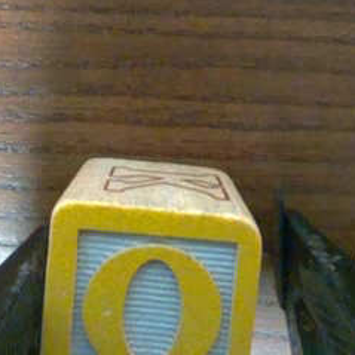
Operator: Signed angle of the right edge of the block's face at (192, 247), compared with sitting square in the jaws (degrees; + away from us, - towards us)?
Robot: 1
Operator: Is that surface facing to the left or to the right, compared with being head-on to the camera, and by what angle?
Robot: to the right by 5 deg
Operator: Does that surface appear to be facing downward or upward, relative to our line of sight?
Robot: downward
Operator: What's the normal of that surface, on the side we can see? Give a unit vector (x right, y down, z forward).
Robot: (0.05, 0.26, -0.96)
